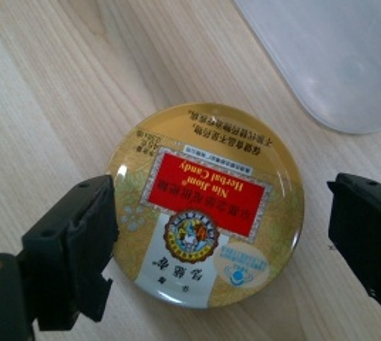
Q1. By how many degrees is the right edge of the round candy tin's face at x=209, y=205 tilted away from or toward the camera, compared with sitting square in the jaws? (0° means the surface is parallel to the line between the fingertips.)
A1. toward the camera by 1 degree

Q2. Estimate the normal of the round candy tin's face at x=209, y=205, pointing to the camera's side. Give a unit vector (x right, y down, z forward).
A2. (-0.03, -0.09, -1.00)

